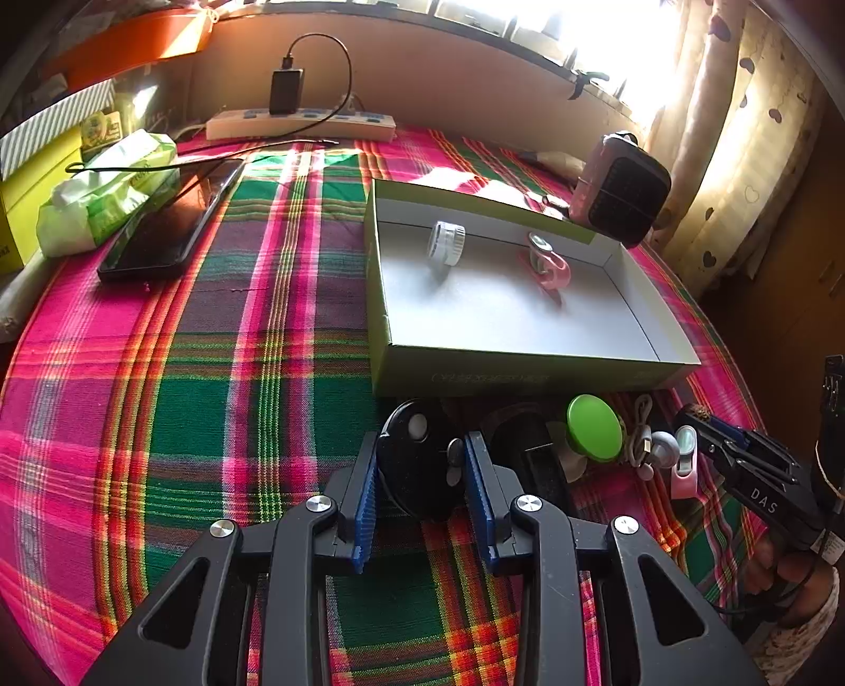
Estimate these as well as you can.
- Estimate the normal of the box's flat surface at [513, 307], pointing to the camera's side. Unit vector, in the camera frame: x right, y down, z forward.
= (0.26, -0.59, -0.76)
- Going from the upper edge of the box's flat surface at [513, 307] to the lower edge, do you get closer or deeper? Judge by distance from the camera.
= closer
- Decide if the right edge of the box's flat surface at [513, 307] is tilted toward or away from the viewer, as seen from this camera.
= away
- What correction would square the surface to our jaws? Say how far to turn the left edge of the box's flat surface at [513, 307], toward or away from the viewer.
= turn it away from the viewer by 14°
